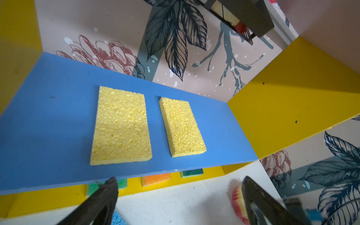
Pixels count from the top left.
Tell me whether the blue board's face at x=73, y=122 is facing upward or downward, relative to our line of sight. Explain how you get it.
Normal (right, down, forward): x=0.50, y=-0.60, z=-0.63
Result: up
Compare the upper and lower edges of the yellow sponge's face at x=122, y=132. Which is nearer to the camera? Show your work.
Normal (right, down, forward): x=0.50, y=-0.60, z=-0.63
Result: lower
